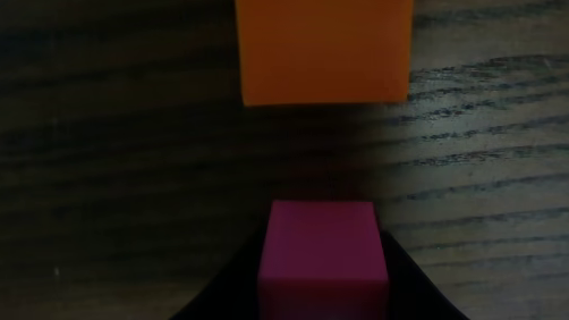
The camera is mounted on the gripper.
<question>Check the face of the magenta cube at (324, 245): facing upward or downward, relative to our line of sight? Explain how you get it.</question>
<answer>Normal (right, down, forward): [-0.03, -0.90, -0.44]
Result: Up.</answer>
